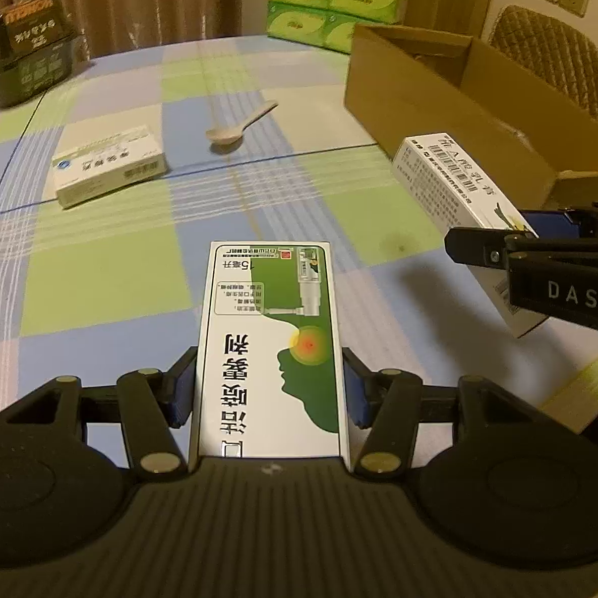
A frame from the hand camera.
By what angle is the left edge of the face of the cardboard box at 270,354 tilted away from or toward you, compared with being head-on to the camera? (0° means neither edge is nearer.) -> 0 deg
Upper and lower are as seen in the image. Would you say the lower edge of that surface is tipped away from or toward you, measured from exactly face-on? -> Toward
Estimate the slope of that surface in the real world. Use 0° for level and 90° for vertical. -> 3 deg
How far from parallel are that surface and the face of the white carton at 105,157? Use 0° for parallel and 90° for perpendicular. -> 3 deg
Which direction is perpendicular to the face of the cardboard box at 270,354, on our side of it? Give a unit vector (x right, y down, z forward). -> x=0.06, y=-0.52, z=-0.85
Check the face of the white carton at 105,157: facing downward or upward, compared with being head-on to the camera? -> Up
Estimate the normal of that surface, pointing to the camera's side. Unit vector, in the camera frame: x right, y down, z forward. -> x=0.11, y=-0.53, z=-0.84
